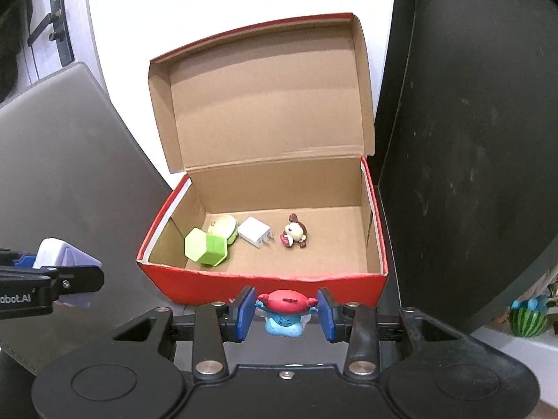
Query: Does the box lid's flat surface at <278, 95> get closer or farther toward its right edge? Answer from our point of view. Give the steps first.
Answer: Normal (right, down, forward): x=-0.19, y=0.42, z=-0.89
Result: Closer
